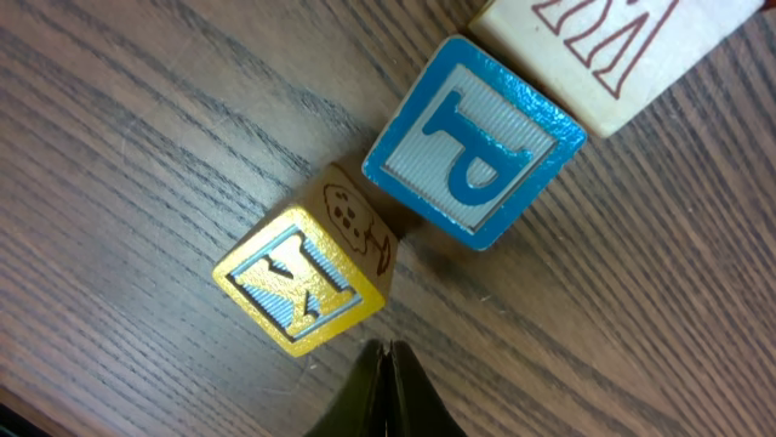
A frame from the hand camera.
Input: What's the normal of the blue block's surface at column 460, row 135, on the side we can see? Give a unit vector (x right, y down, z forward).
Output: x=-0.11, y=0.41, z=-0.91
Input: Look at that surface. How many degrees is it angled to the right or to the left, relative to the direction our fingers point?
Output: left by 6°
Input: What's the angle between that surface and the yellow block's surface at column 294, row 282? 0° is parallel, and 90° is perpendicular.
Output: 1°
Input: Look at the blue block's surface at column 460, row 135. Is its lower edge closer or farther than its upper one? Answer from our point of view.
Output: farther
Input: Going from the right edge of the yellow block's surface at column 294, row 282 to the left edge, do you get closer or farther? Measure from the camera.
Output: farther
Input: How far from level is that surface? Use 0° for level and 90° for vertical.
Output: 0°
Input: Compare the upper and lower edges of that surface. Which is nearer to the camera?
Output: upper
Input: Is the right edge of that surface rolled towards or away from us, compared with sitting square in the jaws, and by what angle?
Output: towards by 6°
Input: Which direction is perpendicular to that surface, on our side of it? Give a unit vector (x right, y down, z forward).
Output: x=-0.10, y=0.40, z=-0.91
